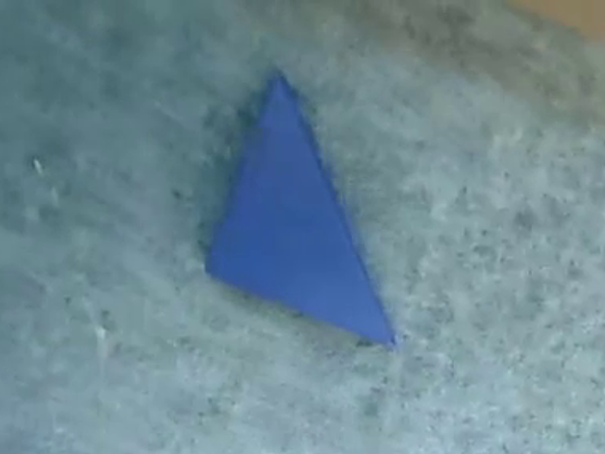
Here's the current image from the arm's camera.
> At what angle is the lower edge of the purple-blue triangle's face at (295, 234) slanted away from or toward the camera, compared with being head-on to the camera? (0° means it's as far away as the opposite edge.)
Toward by 1 deg.
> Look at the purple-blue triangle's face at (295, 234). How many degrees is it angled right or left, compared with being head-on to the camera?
Left by 4 deg.
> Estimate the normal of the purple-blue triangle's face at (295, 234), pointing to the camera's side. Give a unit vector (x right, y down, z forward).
(-0.06, -0.02, -1.00)
